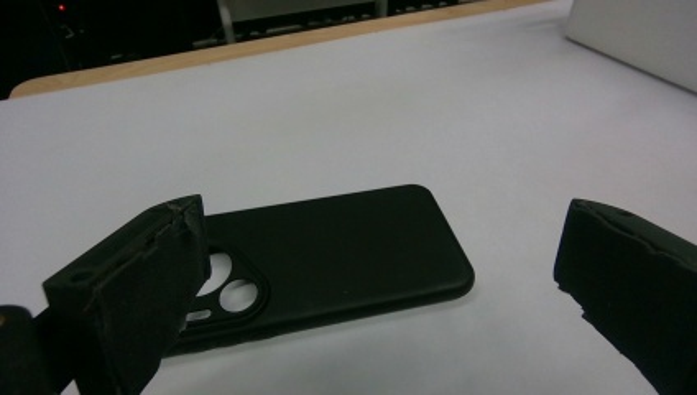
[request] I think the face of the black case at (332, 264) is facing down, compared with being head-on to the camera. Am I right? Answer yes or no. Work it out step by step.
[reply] Normal (right, down, forward): (0.00, -0.71, -0.71)
Result: no
